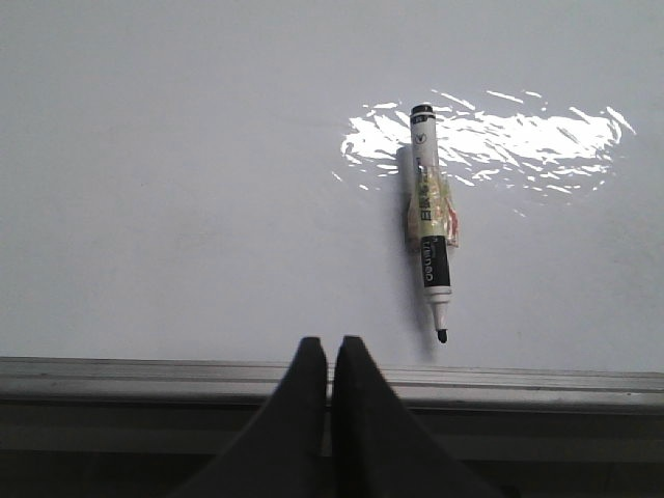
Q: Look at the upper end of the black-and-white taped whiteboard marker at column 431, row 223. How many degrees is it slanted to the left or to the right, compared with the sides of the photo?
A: Left by 4°.
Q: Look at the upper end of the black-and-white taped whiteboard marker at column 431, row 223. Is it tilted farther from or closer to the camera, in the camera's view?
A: Farther.
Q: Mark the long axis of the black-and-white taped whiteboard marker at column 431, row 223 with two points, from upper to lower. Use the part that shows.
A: column 423, row 104 and column 441, row 342
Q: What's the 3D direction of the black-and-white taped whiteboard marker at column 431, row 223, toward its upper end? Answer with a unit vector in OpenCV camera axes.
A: [-0.03, -0.98, 0.19]
